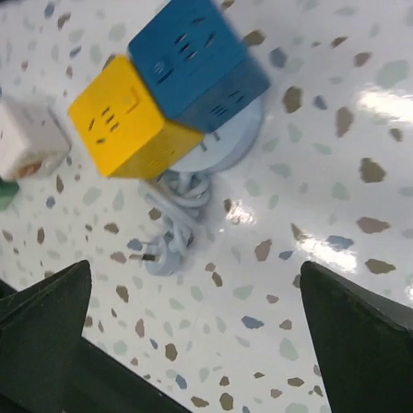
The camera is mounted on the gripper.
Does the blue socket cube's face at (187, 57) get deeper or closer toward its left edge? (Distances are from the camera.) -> Deeper
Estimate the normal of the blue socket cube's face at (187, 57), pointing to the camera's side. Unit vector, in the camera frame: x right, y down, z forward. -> (-0.36, 0.04, -0.93)
